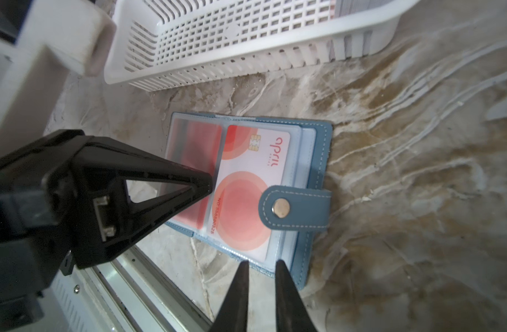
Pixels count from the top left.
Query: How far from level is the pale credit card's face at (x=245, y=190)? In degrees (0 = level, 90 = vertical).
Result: 2 deg
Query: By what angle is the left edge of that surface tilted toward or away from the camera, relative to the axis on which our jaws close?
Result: Away from the camera by 26 deg
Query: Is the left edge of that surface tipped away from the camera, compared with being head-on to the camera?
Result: Yes
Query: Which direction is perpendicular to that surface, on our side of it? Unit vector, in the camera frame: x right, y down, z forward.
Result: (-0.47, -0.09, -0.88)
